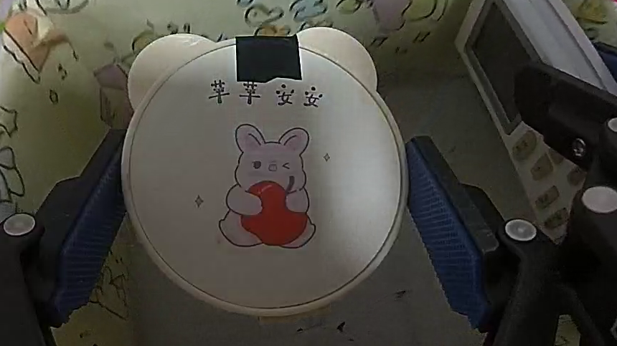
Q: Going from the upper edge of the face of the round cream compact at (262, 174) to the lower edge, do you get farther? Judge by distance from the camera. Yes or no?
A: No
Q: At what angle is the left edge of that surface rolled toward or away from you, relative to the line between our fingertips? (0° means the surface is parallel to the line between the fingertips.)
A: Toward by 8 degrees
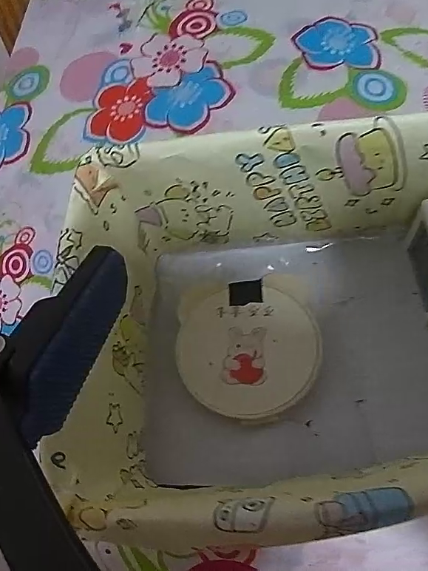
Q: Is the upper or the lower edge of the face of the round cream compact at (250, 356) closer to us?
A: Lower
